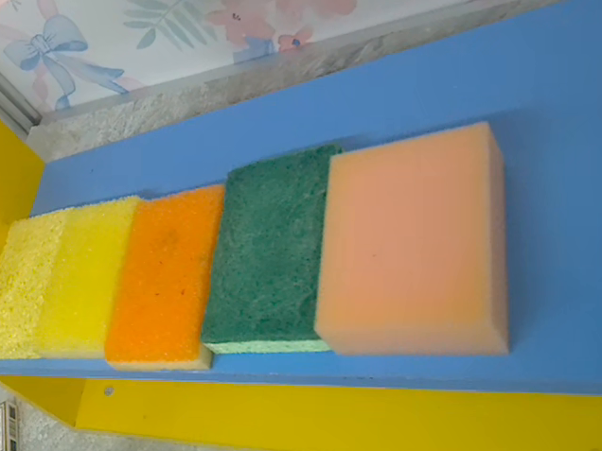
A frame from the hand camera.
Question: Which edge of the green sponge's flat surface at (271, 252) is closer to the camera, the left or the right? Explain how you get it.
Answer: Normal (right, down, forward): [-0.40, -0.52, -0.76]
Result: Right

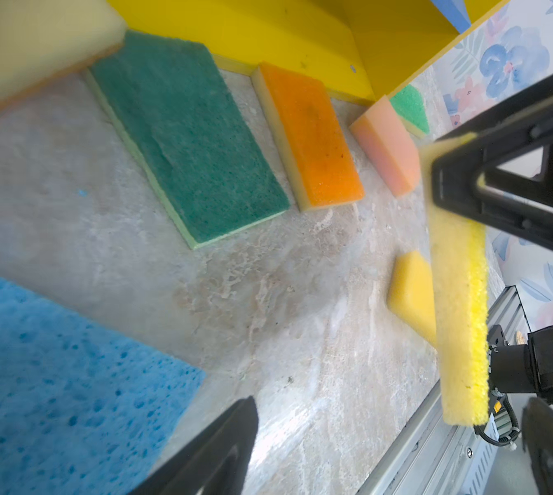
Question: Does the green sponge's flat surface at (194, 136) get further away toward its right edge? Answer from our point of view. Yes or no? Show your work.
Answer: Normal (right, down, forward): [0.47, -0.29, -0.84]
Result: Yes

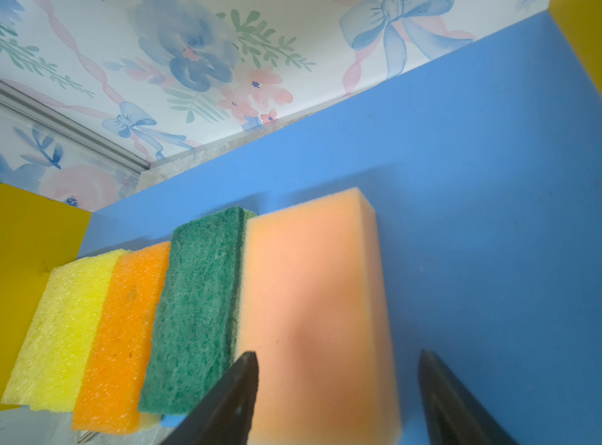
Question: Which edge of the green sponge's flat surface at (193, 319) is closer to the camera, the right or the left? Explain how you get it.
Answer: Normal (right, down, forward): [-0.55, -0.34, -0.76]
Result: Right

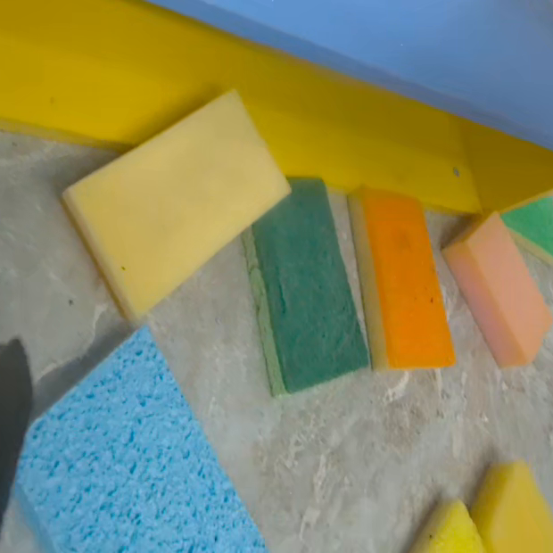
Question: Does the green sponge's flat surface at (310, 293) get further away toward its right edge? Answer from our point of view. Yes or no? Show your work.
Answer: Normal (right, down, forward): [0.62, -0.24, -0.75]
Result: Yes

